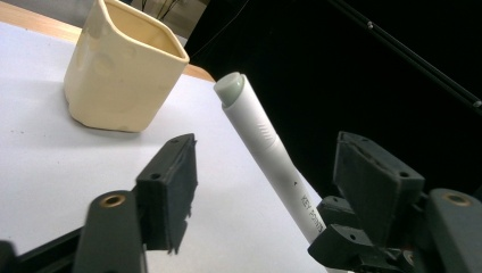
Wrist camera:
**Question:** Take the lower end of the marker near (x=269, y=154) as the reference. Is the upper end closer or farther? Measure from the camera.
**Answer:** closer

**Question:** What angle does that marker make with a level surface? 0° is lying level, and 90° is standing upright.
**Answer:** 24 deg

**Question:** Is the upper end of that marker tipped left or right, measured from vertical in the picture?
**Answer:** left

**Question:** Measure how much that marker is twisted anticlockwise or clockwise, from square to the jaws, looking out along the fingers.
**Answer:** anticlockwise by 29 deg

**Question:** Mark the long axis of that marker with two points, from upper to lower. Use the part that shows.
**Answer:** (x=223, y=76) and (x=319, y=238)

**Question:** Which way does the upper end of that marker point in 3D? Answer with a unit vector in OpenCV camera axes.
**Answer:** x=-0.48, y=-0.74, z=-0.48

